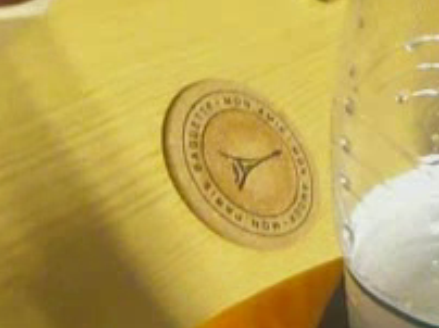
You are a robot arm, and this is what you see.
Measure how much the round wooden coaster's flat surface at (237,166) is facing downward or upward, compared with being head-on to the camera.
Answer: 25 degrees upward
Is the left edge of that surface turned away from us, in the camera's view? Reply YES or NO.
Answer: NO
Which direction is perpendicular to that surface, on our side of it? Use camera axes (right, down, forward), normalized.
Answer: [0.51, -0.36, -0.78]
